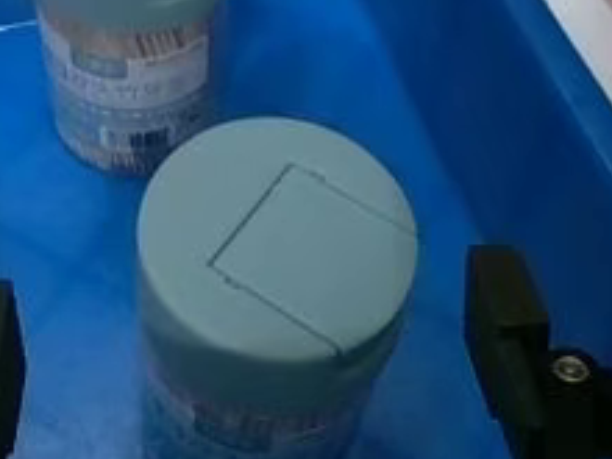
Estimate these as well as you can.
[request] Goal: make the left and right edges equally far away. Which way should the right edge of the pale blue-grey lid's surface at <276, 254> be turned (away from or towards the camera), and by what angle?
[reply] Turn it 3 deg towards the camera.
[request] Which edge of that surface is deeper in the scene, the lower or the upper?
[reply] The upper edge.
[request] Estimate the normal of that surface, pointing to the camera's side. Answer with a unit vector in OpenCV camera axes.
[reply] (0.07, -0.50, -0.86)
